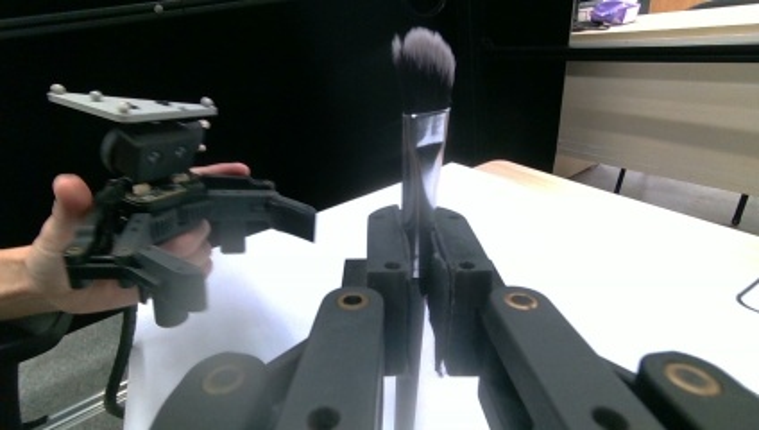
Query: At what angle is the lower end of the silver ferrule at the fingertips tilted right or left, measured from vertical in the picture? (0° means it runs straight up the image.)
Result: 4° left.
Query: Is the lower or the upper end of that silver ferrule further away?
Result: Lower.
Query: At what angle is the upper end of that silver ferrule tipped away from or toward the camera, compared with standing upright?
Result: 6° away.
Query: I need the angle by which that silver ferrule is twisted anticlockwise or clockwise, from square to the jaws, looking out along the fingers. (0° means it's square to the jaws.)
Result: 2° clockwise.
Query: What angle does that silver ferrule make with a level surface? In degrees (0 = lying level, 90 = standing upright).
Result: 78°.
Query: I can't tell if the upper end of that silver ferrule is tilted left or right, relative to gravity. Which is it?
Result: Right.
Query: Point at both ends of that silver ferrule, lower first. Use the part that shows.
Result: column 415, row 276 and column 428, row 109
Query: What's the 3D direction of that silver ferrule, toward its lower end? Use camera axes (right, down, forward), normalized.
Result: x=-0.04, y=0.94, z=0.34
